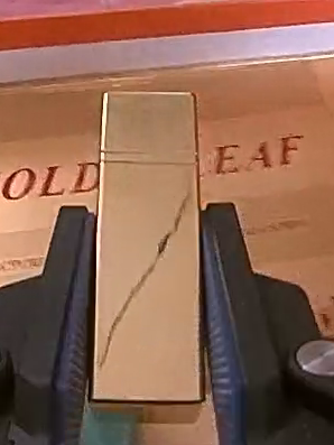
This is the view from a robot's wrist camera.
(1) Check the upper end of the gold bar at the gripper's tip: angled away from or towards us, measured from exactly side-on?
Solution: Away.
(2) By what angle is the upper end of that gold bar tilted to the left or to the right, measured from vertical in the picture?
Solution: Left by 1°.
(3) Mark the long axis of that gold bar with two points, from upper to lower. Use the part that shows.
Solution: x=145, y=91 and x=148, y=421
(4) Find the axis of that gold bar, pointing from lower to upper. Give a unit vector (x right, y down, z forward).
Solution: x=-0.02, y=-0.88, z=0.48
